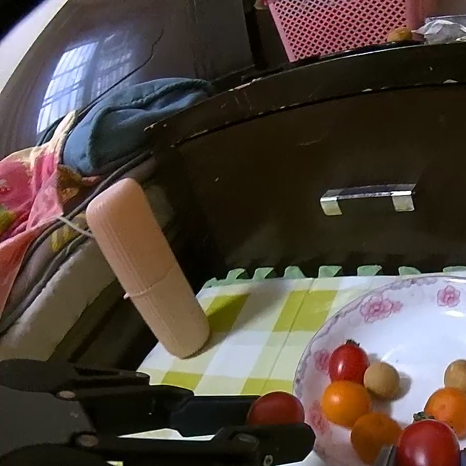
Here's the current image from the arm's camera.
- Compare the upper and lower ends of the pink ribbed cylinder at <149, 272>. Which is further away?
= lower
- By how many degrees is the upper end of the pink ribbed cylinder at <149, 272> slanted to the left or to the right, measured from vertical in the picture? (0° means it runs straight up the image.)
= left by 28 degrees
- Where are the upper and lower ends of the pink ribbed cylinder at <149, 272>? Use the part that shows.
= <108, 187> and <198, 354>
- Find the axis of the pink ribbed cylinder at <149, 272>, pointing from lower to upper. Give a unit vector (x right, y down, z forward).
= [-0.37, -0.85, -0.37]
